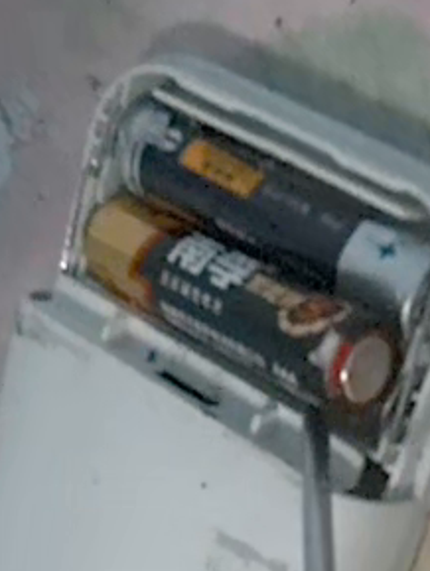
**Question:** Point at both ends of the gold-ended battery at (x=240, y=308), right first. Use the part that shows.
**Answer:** (x=390, y=391) and (x=85, y=223)

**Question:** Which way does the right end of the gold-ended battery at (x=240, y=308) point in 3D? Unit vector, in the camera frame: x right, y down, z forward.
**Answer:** x=0.73, y=0.37, z=-0.58

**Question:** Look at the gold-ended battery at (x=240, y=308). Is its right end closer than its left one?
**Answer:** Yes

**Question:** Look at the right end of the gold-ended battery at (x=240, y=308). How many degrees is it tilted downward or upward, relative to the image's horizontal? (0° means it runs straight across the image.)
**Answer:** 29 deg downward

